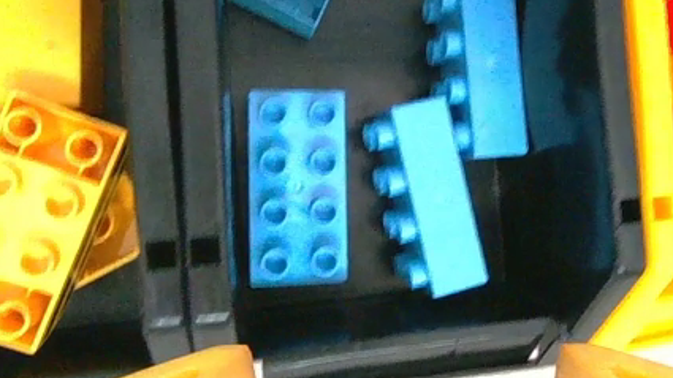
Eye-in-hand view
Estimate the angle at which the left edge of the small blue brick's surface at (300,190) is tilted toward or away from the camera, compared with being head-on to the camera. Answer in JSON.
{"direction": "toward", "degrees": 1}
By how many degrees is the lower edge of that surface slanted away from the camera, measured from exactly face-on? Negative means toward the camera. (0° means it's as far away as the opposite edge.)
0
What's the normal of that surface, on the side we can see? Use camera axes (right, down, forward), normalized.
(0.08, -0.01, -1.00)
